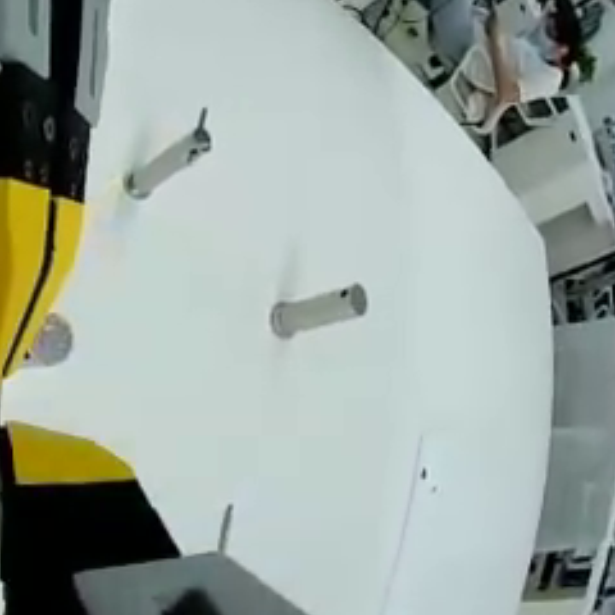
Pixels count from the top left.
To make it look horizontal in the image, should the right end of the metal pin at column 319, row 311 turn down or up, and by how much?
turn it 15° down
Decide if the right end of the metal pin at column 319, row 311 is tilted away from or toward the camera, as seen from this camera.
toward the camera
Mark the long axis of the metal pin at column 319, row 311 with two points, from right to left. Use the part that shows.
column 366, row 298 and column 271, row 323
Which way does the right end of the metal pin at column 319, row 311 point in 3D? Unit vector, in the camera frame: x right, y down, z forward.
(0.77, -0.17, -0.61)
